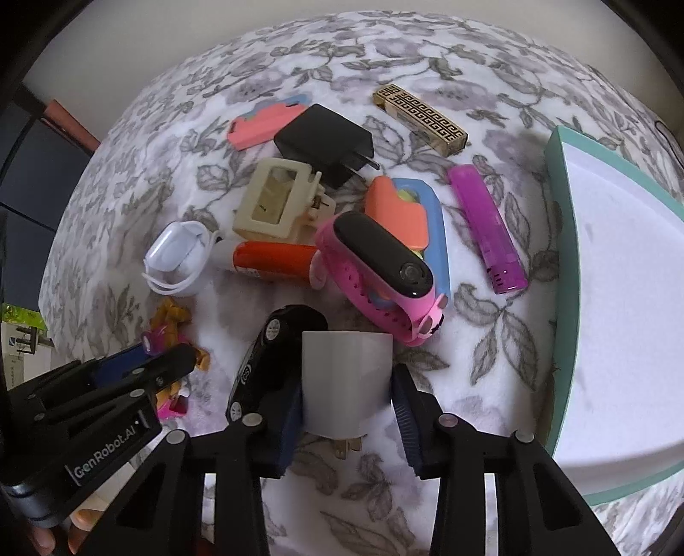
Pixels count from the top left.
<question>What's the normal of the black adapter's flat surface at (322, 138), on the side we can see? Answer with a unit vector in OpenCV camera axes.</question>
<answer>(-0.14, -0.20, -0.97)</answer>
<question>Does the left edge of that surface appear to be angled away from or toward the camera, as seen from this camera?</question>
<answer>Away.</answer>
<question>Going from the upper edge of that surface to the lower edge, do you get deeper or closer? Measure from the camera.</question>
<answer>Closer.</answer>
